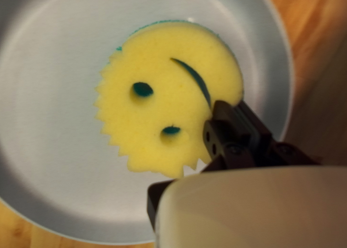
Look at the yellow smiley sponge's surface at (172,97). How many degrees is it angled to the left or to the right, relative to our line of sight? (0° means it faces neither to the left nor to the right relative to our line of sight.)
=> 5 degrees to the right
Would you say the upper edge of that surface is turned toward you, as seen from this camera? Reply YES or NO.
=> YES
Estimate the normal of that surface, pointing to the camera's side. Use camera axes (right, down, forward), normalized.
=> (0.09, 0.36, -0.93)
